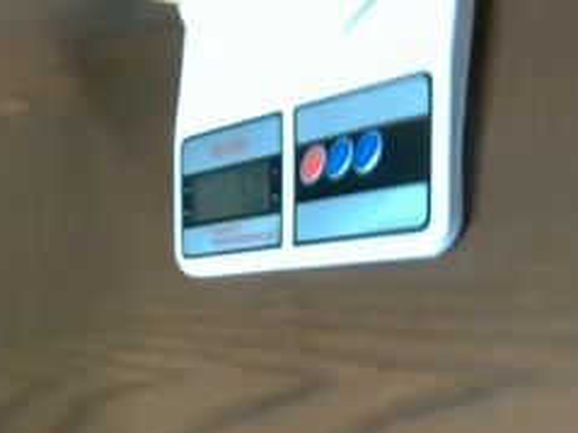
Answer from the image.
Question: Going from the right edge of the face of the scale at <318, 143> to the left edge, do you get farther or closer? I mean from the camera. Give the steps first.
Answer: Normal (right, down, forward): x=-0.71, y=-0.13, z=-0.70
Result: farther

